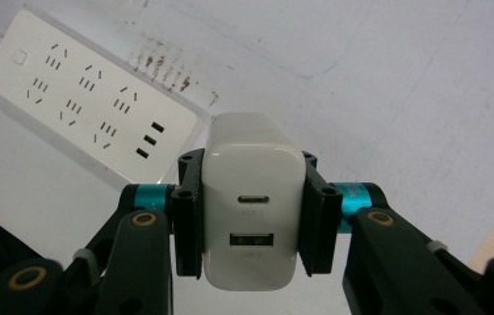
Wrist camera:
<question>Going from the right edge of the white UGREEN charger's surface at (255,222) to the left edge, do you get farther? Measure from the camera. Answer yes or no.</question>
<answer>no</answer>
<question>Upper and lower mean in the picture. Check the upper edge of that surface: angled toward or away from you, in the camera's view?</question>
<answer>toward</answer>
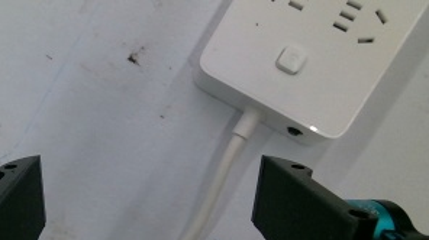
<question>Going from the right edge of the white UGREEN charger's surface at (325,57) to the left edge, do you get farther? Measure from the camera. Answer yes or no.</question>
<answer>no</answer>
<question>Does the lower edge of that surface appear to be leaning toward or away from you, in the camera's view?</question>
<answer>toward</answer>
